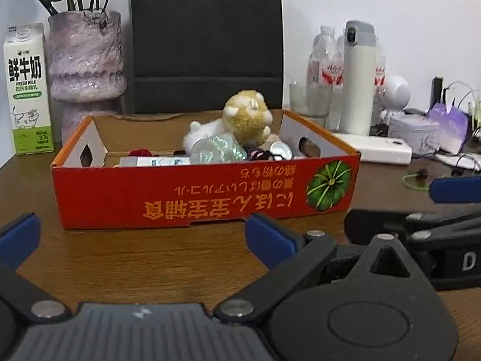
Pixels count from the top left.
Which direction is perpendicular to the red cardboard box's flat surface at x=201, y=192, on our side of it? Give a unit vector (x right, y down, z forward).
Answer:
x=0.26, y=0.46, z=-0.85
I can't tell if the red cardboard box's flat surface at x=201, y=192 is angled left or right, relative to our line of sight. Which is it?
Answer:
Right
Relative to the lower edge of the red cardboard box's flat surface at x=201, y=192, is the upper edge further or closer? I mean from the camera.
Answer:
Closer
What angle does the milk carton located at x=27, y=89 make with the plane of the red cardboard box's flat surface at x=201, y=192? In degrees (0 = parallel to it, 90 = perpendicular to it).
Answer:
4°
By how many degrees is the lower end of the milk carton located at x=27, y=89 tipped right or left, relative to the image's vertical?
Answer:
Right by 9°
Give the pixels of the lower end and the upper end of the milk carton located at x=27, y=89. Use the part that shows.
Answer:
x=39, y=153 and x=19, y=25
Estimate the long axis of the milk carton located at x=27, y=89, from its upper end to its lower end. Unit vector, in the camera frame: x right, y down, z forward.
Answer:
x=0.00, y=0.91, z=0.42
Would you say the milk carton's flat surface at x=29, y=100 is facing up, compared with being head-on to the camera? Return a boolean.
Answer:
False
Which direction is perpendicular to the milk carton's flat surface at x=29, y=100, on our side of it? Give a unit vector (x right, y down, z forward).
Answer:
x=0.46, y=0.38, z=-0.80
